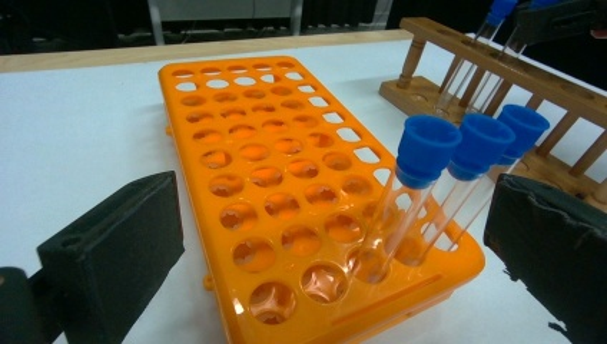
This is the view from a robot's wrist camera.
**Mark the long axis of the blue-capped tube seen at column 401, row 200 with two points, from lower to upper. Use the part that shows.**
column 363, row 281 and column 439, row 118

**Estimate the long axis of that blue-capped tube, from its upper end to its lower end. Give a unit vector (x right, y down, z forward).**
[-0.09, 0.71, 0.69]

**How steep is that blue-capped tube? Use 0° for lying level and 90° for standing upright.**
87 degrees

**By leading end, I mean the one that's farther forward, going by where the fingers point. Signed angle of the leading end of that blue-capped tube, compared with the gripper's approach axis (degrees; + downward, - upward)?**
63

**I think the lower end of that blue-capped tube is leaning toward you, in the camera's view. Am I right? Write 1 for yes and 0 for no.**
0

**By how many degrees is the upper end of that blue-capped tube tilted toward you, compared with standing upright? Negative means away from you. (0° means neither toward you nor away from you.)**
3

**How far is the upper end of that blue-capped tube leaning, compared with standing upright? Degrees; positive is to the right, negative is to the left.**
0

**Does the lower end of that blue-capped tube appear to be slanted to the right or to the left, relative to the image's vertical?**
To the left

